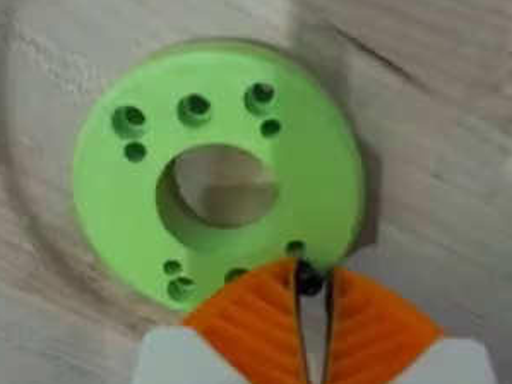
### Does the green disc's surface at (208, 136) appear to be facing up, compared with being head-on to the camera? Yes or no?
no

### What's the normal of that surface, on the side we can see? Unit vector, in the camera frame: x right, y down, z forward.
(-0.07, 0.42, -0.91)

